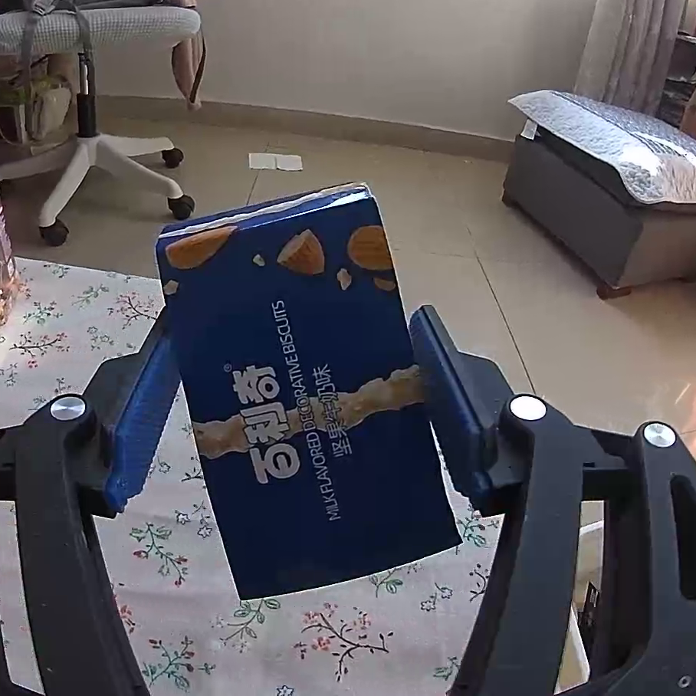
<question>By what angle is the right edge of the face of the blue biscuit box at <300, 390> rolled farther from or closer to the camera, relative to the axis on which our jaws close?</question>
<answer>2 degrees closer to the camera</answer>
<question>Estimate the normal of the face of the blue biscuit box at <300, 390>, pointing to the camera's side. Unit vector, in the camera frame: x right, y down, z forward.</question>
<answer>[0.07, 0.04, -1.00]</answer>
